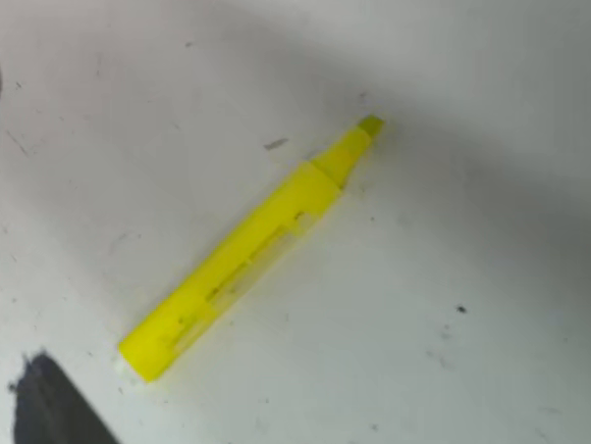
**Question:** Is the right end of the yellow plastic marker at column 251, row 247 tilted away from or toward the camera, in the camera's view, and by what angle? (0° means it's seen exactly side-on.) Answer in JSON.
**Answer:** {"direction": "away", "degrees": 3}

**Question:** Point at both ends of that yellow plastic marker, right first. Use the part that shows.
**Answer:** column 380, row 119 and column 132, row 367

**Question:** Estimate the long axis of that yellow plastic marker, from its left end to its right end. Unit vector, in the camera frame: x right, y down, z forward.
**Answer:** x=0.68, y=-0.73, z=0.10

